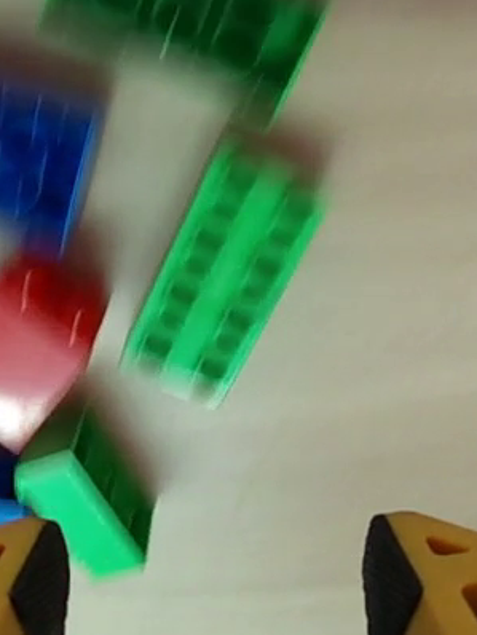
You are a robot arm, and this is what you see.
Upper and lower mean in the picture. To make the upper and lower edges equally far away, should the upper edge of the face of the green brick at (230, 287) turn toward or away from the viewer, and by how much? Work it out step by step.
Normal (right, down, forward): (-0.02, 0.37, -0.93)
Result: turn it 19° away from the viewer

